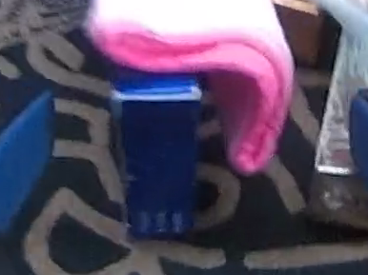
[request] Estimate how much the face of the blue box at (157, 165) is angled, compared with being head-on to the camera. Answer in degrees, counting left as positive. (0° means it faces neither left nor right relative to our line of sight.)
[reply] -5
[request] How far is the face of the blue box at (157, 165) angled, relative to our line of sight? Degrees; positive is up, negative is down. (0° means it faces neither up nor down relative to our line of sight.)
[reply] -50
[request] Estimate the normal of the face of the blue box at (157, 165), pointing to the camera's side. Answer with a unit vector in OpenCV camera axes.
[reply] x=0.08, y=0.74, z=-0.67
